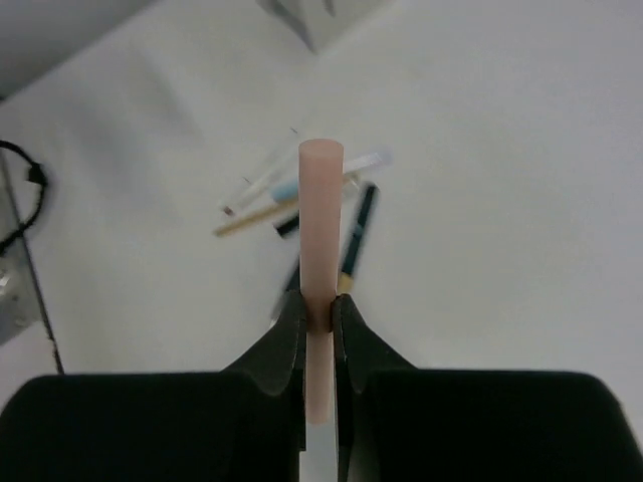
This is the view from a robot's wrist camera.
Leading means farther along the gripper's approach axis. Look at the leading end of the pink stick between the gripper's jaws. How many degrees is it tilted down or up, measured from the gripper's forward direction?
Up by 72°.
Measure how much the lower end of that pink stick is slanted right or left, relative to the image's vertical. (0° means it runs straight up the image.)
0°.
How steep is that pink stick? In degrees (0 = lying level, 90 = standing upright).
51°.
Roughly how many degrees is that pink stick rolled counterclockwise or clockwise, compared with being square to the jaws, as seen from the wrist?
Clockwise by 1°.
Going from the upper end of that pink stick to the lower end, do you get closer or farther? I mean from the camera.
Farther.
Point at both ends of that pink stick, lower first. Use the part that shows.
column 319, row 423 and column 321, row 140
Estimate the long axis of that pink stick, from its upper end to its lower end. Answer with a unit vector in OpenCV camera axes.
[-0.01, 0.86, 0.50]
